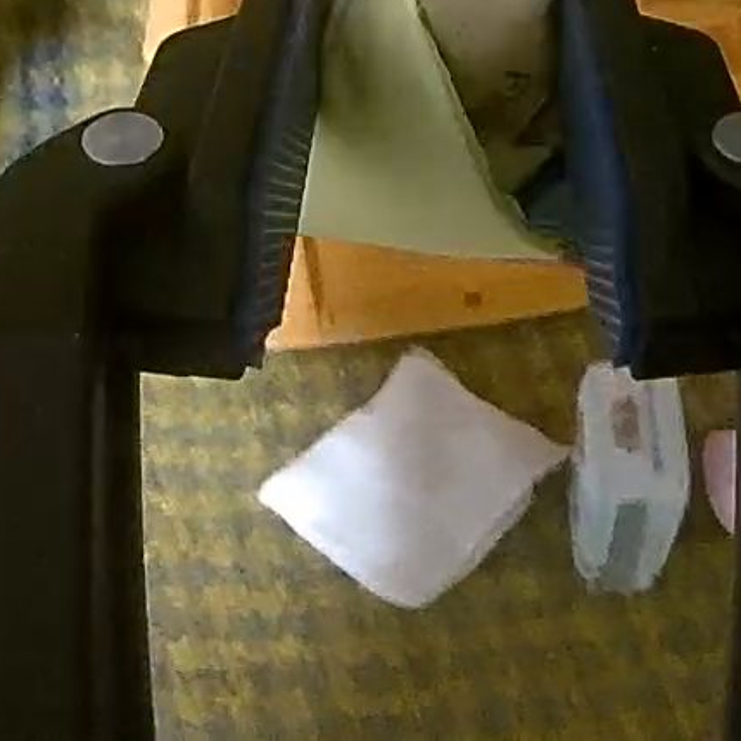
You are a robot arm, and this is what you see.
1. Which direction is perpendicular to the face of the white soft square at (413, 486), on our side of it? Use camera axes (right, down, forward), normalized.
(-0.16, -0.53, -0.84)
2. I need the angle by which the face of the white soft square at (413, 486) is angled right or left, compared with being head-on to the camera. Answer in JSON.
{"direction": "left", "degrees": 8}
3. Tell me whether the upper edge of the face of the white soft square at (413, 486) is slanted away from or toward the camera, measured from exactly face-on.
Away
